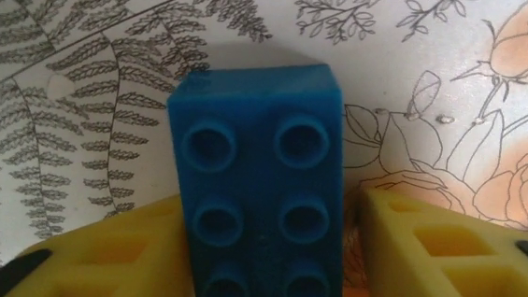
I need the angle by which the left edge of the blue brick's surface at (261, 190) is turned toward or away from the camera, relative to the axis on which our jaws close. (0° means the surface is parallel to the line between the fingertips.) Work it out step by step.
Normal (right, down, forward): x=-0.02, y=0.47, z=-0.88
Line between the fingertips: x=1.00, y=-0.01, z=-0.04
Result: 0 deg
